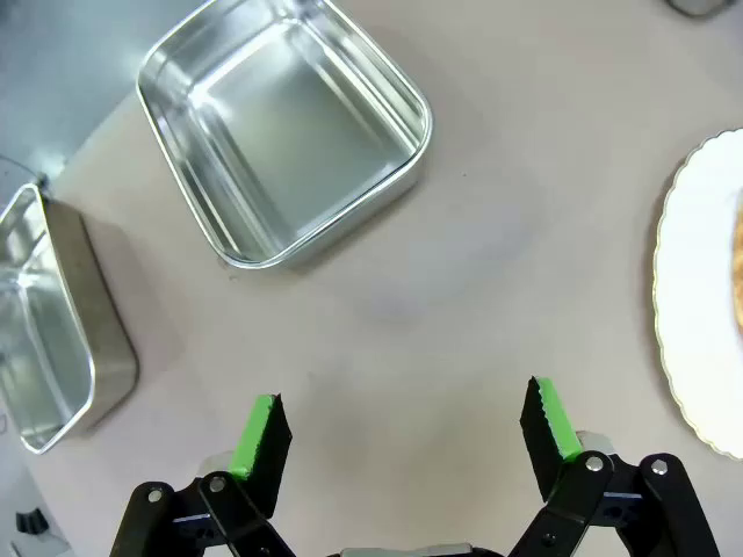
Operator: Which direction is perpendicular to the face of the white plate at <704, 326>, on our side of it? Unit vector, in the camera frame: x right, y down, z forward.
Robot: (-0.13, -0.11, -0.99)
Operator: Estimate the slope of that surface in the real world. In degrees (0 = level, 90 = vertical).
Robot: 2 deg
